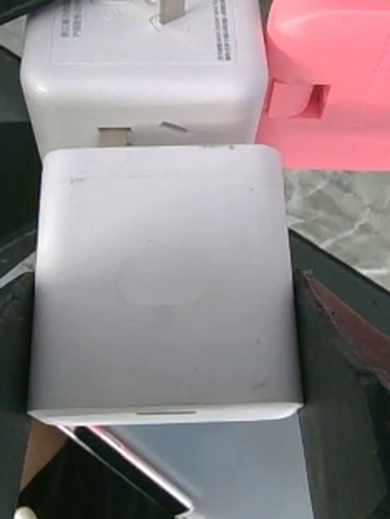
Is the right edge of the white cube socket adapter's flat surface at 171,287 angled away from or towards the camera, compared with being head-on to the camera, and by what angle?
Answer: Towards by 2°
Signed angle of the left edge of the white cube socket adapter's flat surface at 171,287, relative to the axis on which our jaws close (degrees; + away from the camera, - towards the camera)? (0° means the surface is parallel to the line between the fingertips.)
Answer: 0
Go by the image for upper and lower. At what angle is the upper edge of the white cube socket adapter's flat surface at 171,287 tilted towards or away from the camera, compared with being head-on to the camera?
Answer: Away by 16°
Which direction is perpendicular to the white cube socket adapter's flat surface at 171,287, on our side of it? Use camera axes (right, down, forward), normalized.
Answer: (0.00, -0.31, -0.95)
